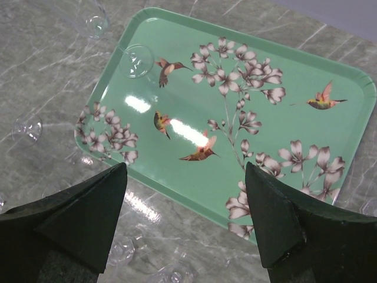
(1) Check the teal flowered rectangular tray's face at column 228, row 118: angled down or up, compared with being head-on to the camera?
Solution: up
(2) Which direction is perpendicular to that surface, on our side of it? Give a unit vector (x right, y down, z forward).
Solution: x=-0.22, y=-0.17, z=-0.96
